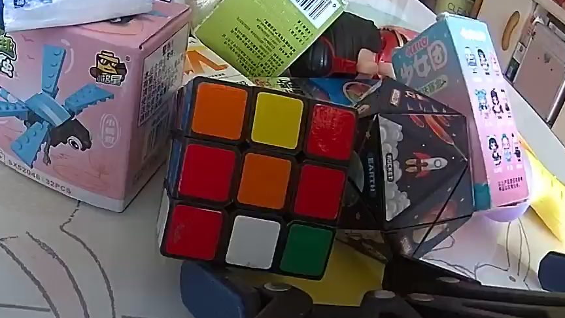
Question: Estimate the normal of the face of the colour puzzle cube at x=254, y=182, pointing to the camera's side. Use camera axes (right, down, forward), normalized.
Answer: [0.26, 0.13, -0.96]

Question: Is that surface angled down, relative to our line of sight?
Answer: Yes

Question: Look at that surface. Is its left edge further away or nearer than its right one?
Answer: Nearer

